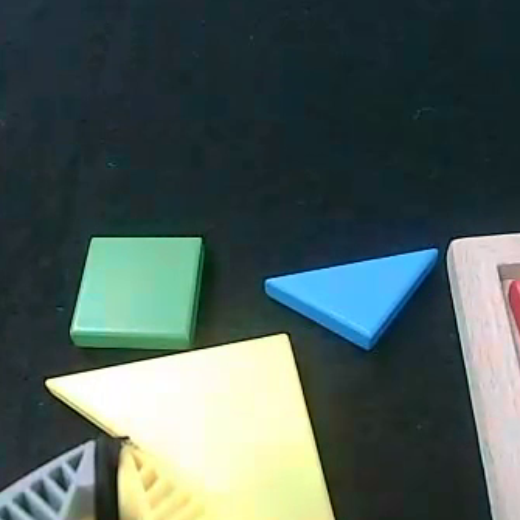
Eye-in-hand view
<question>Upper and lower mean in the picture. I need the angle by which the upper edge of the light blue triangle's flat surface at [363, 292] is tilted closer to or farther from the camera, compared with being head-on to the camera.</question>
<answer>37 deg farther</answer>
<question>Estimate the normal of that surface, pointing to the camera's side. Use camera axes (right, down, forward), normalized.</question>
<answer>(-0.06, -0.64, -0.77)</answer>
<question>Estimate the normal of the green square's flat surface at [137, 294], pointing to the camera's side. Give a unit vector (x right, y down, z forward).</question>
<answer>(-0.06, -0.58, -0.81)</answer>
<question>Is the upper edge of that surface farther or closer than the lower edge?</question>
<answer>farther</answer>
